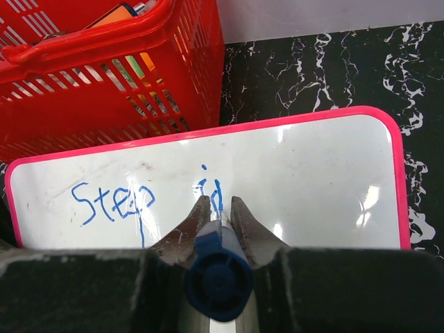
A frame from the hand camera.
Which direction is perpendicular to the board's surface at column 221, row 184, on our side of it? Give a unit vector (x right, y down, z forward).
(-0.28, 0.09, -0.96)
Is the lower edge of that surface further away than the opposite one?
yes
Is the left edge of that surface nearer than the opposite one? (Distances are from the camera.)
no
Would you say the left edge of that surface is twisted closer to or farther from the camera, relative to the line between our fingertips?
farther
